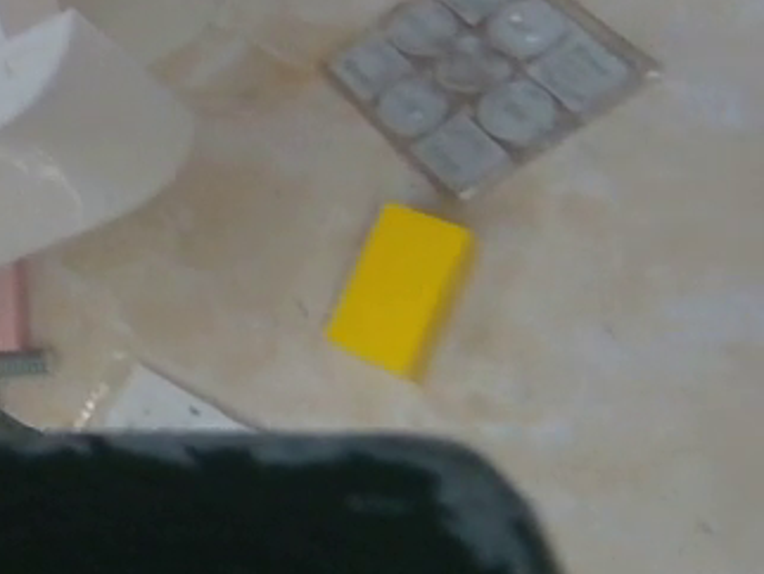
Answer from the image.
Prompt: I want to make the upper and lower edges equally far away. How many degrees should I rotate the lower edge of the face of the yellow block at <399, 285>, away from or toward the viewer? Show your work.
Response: Normal (right, down, forward): (-0.16, -0.18, -0.97)
Result: Turn it away from the viewer by 10 degrees

